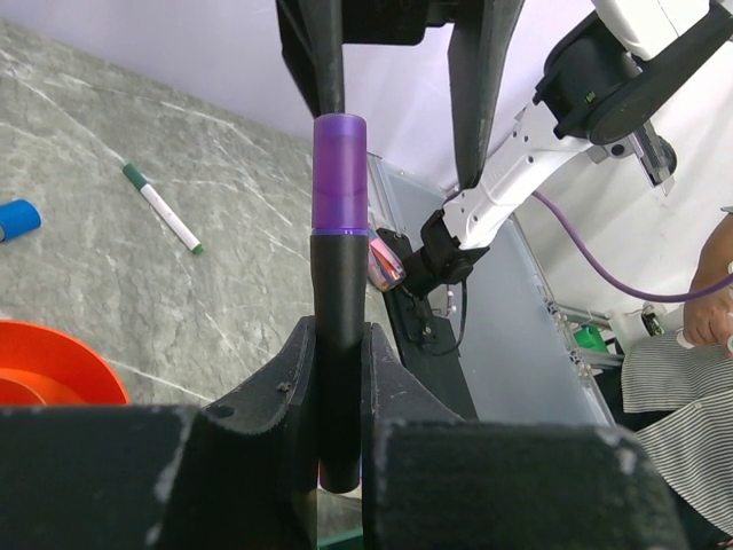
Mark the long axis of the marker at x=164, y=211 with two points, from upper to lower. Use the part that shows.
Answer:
x=125, y=165 and x=200, y=253
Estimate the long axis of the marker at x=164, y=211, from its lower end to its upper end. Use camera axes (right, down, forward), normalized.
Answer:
x=-0.65, y=-0.76, z=0.00
